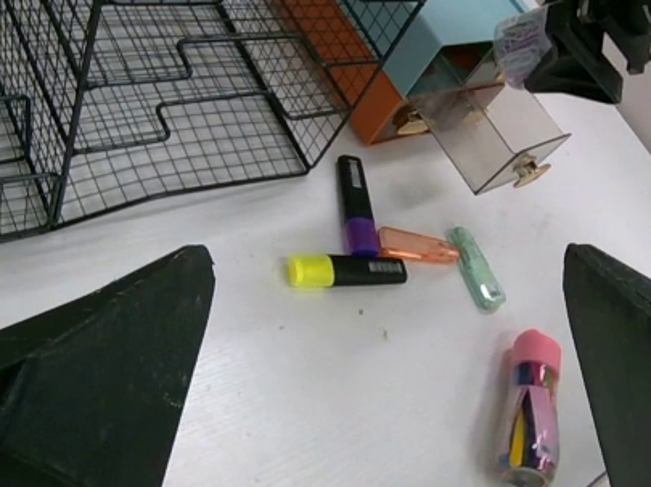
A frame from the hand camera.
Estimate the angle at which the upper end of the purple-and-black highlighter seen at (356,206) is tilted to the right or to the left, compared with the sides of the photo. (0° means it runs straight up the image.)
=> 10 deg to the left.
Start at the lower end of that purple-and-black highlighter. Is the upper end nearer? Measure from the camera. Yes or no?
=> No.
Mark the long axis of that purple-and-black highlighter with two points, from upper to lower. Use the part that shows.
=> (347,155) and (364,258)
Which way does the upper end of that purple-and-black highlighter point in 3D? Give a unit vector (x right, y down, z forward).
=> [-0.11, -0.85, 0.52]
